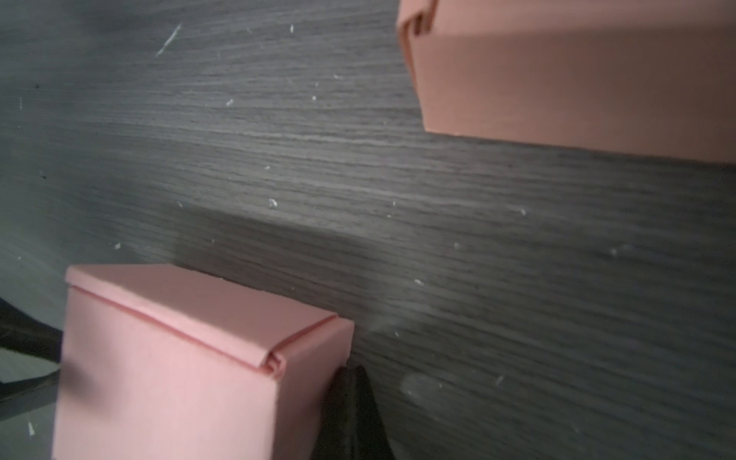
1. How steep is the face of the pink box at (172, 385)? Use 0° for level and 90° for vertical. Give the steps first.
Normal (right, down, forward): (-0.31, -0.01, -0.95)
Up: (-0.32, -0.02, -0.95)
Result: 1 degree
